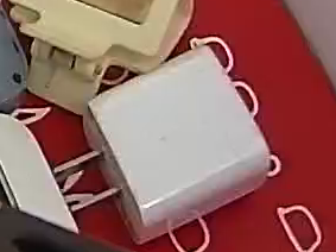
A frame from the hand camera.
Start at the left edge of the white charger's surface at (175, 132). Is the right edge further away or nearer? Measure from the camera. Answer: Further away
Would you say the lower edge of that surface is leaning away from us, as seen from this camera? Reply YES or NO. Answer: NO
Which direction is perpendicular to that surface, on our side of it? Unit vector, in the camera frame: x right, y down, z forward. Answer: (0.13, -0.39, -0.91)
